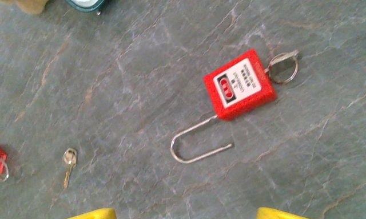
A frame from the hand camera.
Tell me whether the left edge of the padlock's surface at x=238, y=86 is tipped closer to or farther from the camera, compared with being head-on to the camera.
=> Farther.
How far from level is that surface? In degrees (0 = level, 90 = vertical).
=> 2 deg.
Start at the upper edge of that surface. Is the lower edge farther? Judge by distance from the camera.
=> No.
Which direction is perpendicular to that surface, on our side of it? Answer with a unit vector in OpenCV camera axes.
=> (-0.51, -0.14, -0.85)
